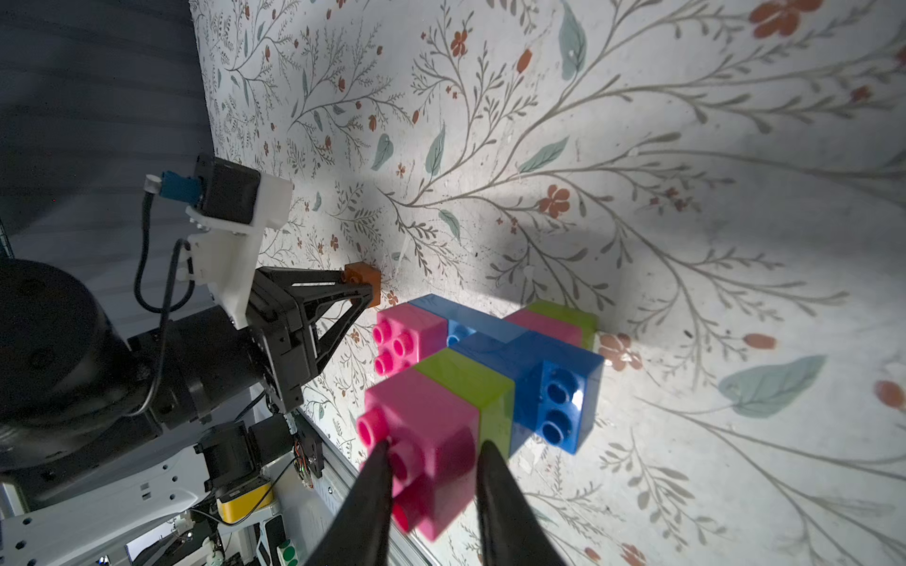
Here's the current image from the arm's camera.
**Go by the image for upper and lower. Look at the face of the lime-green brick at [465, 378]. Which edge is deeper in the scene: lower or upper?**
upper

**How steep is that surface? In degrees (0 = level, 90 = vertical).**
90°

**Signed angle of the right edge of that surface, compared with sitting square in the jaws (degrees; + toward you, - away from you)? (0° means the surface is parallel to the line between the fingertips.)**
-1

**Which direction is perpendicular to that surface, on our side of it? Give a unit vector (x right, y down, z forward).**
[0.04, -0.95, -0.31]

